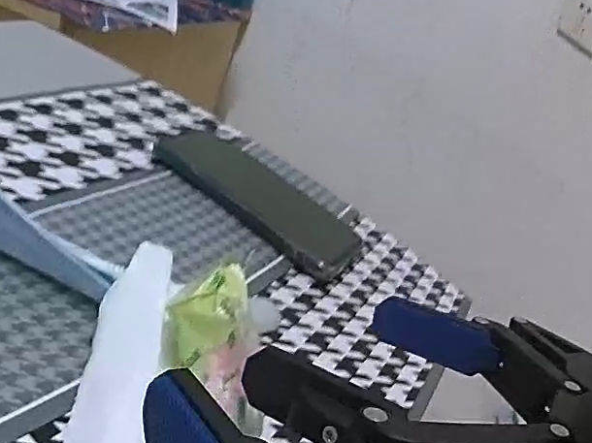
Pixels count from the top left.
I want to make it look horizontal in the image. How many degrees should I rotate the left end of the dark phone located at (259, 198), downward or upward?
turn it 36 degrees downward
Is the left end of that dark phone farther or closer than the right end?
farther
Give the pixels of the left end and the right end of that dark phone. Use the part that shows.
(162, 131) and (351, 269)
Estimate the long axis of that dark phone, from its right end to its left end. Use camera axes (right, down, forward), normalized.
(-0.80, -0.55, 0.24)
